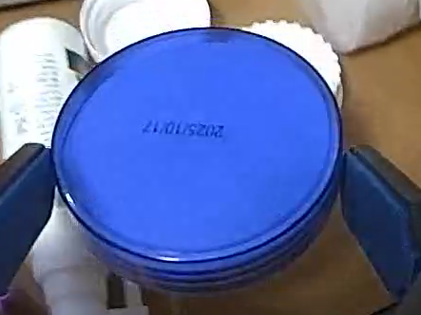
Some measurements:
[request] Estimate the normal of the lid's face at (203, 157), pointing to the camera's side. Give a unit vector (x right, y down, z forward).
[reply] x=-0.07, y=-0.55, z=-0.83
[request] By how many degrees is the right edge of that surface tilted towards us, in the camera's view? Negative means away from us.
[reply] 5
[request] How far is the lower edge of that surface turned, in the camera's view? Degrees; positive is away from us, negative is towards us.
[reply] -33
